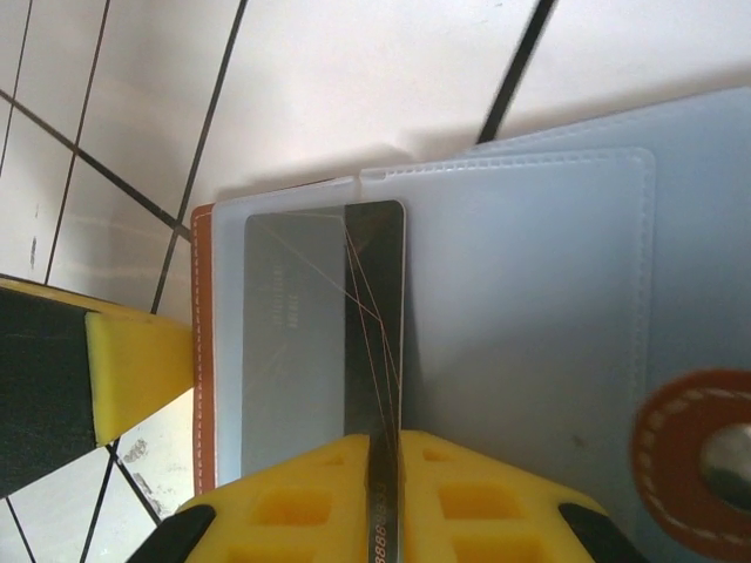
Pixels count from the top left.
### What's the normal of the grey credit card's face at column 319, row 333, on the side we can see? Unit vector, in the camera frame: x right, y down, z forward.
(-0.56, -0.02, -0.83)

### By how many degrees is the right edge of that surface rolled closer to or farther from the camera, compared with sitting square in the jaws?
Closer by 34°

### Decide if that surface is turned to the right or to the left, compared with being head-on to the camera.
Left

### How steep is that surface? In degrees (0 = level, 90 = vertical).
2°

